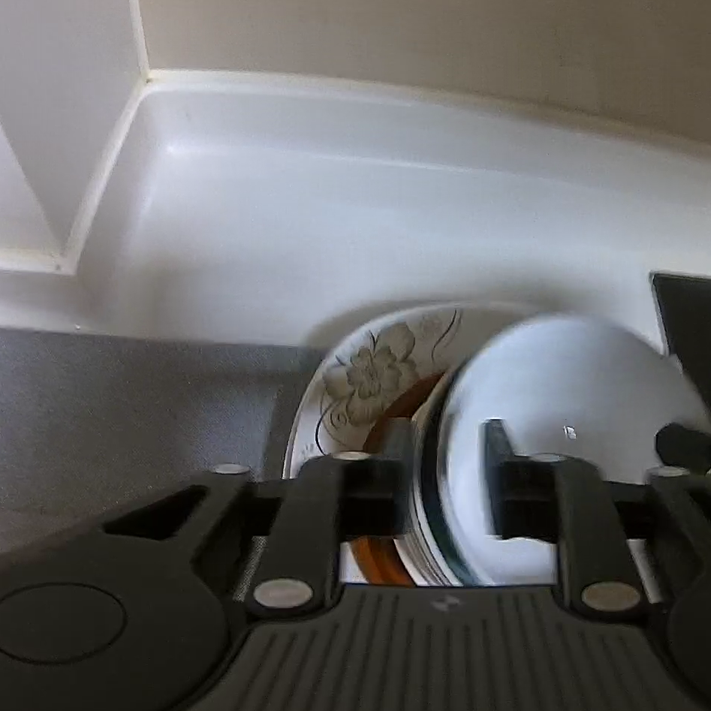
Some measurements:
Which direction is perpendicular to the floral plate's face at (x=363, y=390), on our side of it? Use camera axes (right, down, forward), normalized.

[0.19, -0.27, -0.94]

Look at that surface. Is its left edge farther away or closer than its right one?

Closer

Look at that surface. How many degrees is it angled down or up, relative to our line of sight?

13 degrees up

